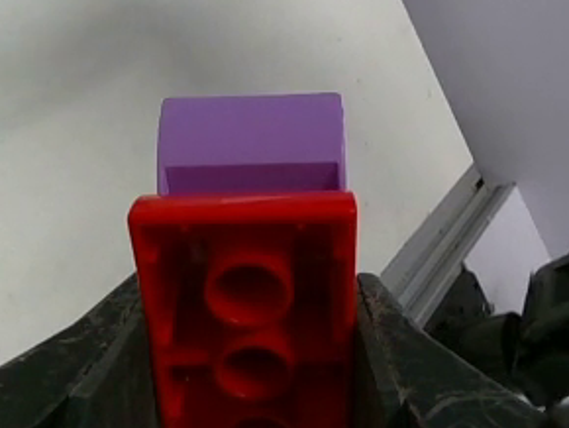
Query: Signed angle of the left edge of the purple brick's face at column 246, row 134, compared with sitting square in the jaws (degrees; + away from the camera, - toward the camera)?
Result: 0
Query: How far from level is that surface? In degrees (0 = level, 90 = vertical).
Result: 50 deg
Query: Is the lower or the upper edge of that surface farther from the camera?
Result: upper
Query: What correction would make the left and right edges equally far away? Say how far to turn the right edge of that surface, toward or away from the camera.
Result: turn it 4 deg away from the camera
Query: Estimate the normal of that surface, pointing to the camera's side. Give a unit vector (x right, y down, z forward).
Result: x=-0.01, y=-0.44, z=-0.90
